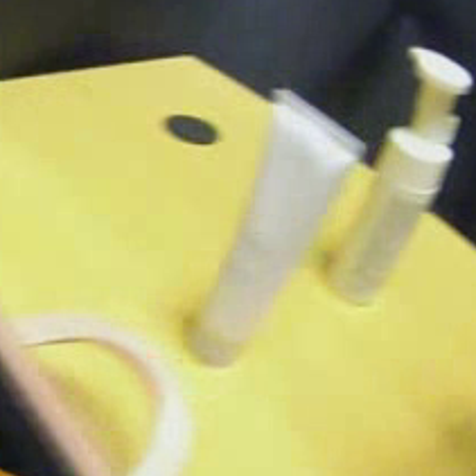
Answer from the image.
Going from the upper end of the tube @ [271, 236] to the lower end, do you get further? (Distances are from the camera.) yes
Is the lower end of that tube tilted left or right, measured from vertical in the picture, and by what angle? left by 26°
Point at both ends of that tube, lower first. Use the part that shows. [202, 361] and [326, 105]
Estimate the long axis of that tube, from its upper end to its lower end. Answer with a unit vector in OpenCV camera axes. (-0.34, 0.78, 0.53)
